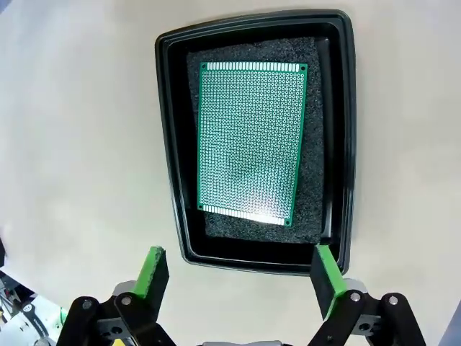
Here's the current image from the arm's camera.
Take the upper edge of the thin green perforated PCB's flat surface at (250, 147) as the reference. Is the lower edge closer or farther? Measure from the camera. Farther.
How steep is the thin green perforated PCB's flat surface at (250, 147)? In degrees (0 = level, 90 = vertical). 1 degree.
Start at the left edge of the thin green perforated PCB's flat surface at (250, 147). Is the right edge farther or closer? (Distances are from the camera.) Closer.
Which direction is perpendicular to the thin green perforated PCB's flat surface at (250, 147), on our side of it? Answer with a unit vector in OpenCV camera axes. x=-0.29, y=0.25, z=-0.92
